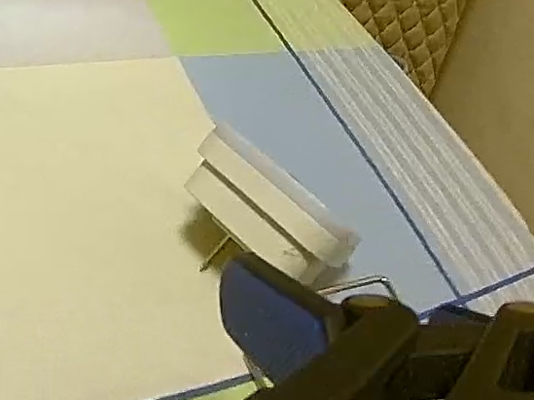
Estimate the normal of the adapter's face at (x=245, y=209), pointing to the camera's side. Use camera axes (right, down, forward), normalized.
x=-0.44, y=0.13, z=-0.89
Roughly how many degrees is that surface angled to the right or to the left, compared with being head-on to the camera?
to the left by 28°
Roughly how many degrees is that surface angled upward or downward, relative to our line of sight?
downward by 9°
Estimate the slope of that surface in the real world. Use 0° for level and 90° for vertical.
70°
